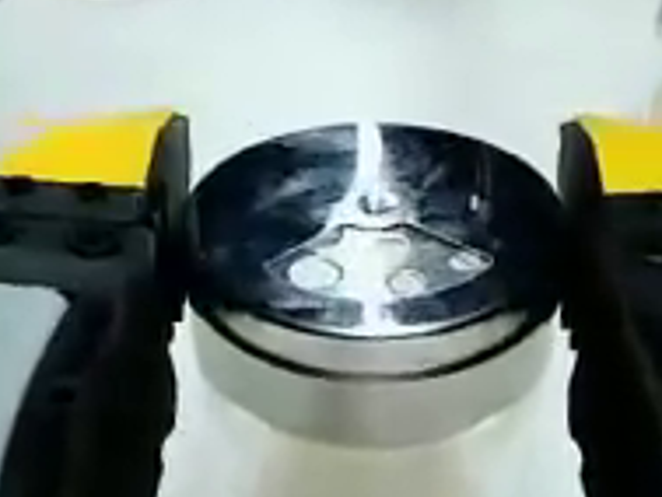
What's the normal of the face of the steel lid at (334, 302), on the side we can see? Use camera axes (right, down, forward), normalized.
x=0.05, y=-0.80, z=-0.60
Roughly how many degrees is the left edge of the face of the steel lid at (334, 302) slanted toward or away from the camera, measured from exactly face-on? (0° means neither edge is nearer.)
toward by 5 deg
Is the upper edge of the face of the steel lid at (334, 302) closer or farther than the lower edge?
farther
